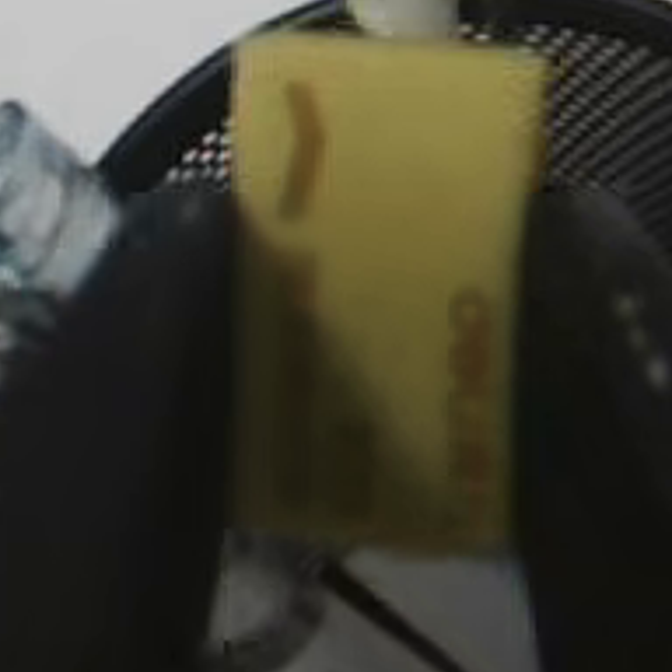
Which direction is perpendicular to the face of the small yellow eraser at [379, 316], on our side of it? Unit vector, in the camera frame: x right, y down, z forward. (-0.05, 0.26, -0.97)
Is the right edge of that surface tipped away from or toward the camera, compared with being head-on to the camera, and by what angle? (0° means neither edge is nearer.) Toward the camera by 1°.
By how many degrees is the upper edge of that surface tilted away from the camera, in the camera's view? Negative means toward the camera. -14
